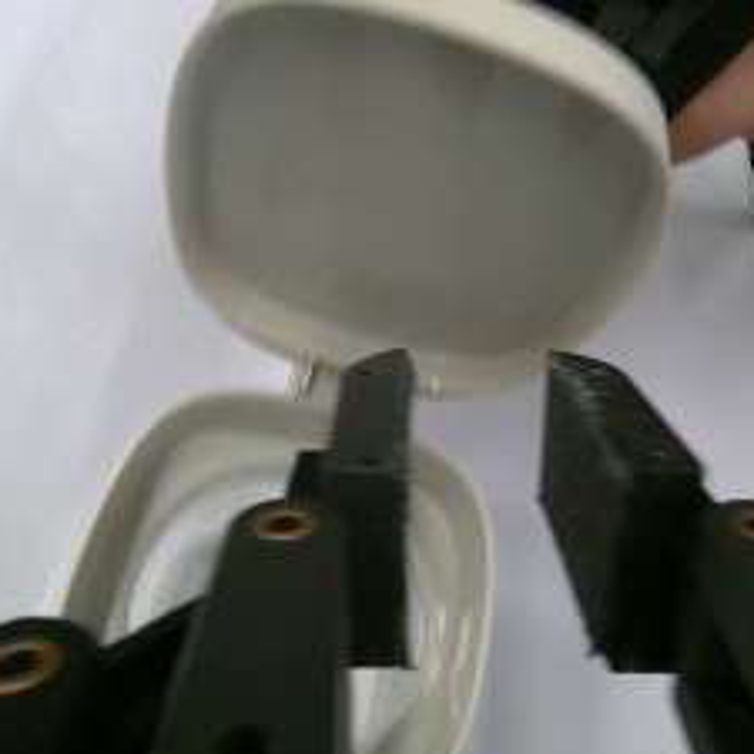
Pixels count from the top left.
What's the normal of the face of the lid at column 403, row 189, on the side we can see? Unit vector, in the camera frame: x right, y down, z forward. x=-0.21, y=0.80, z=-0.57
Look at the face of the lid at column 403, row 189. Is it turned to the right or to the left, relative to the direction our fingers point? left
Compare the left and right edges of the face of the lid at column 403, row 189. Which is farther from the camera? left
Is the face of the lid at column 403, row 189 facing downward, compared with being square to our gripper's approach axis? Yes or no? yes
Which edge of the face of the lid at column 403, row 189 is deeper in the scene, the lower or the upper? lower
